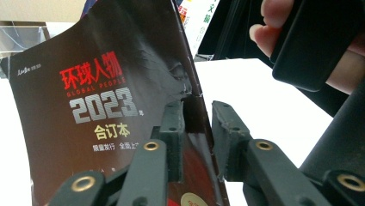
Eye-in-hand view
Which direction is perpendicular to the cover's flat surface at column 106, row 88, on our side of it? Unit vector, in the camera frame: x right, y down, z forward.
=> (-0.33, 0.12, -0.94)
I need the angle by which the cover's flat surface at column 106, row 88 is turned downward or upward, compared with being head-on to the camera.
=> Down by 5°.
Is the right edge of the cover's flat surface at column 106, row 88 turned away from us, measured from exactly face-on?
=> Nope.
